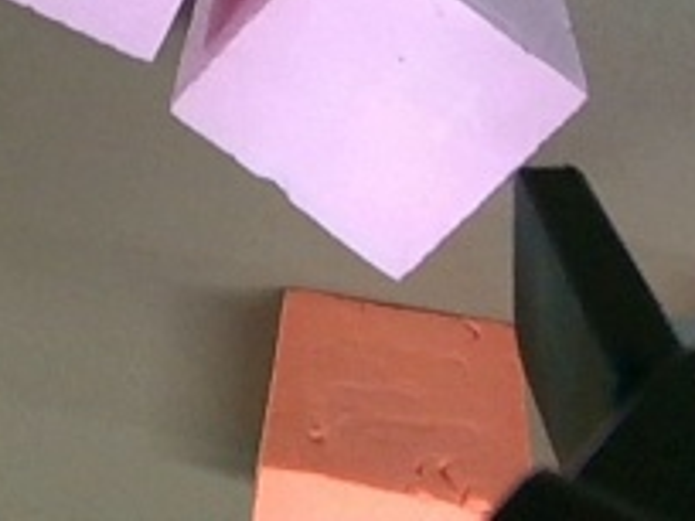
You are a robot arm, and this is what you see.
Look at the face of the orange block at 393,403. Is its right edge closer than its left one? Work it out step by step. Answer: Normal (right, down, forward): (0.15, -0.76, -0.63)
Result: No
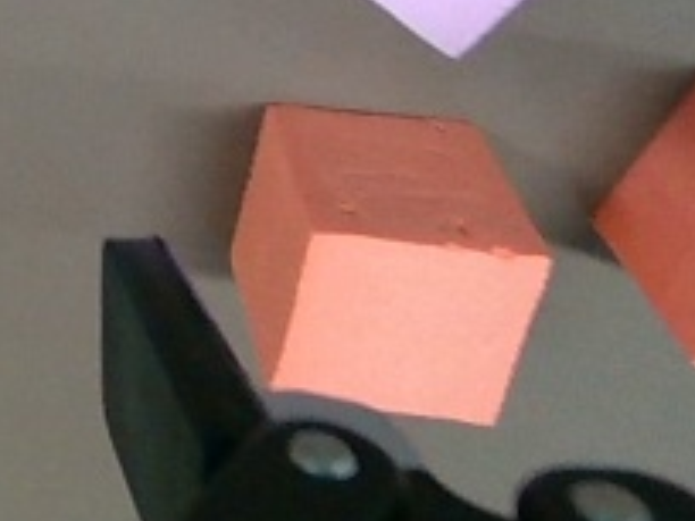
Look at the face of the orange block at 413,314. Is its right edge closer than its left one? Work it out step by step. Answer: Normal (right, down, forward): (0.22, 0.63, -0.74)
Result: No
